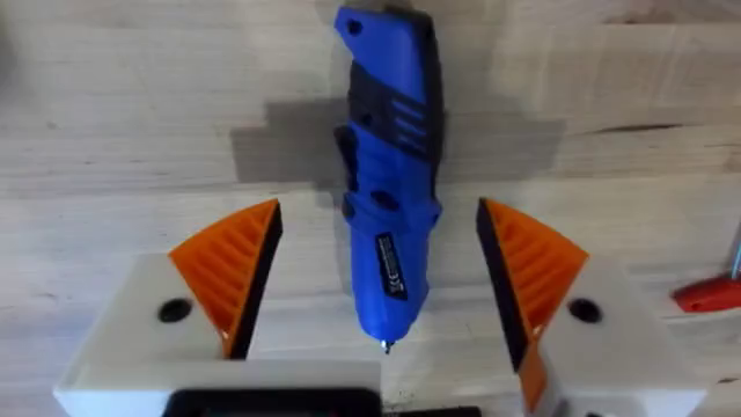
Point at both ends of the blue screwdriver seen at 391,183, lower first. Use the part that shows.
384,353 and 399,7
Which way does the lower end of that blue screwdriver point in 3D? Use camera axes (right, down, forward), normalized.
(-0.01, 0.87, 0.49)
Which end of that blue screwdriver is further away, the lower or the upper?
The lower end.
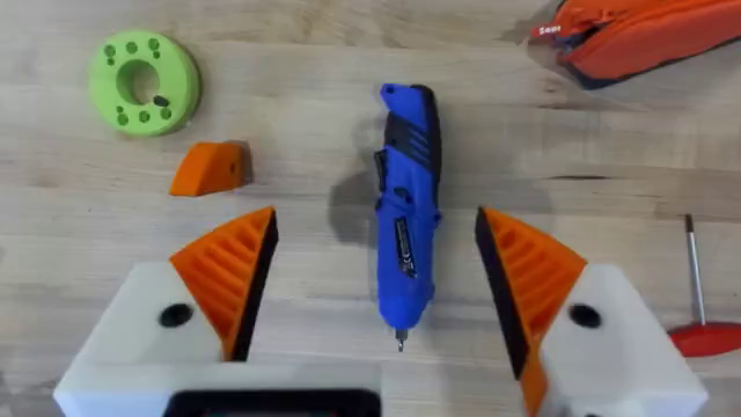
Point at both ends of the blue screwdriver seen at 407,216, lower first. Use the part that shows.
403,351 and 412,84
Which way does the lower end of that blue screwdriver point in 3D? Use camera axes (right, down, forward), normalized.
(-0.03, 1.00, 0.07)
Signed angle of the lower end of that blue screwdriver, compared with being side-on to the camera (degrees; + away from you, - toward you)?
6
